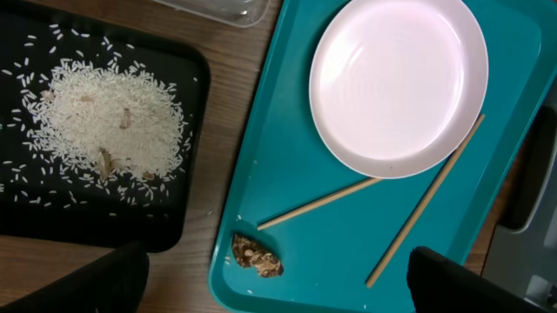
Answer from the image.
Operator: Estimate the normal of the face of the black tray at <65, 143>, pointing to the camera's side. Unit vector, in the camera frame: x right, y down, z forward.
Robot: x=0.15, y=0.25, z=-0.96
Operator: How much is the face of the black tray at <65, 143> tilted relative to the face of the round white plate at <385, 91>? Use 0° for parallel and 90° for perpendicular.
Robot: 0°.
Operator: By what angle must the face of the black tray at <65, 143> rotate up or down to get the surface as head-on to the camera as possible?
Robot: Turn it up by 14°.
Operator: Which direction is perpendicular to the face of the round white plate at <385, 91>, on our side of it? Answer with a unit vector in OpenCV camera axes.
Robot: x=0.15, y=0.25, z=-0.96
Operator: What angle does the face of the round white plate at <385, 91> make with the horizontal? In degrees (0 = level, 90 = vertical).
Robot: 1°.
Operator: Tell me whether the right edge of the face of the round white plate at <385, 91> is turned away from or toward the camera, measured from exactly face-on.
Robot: Away.
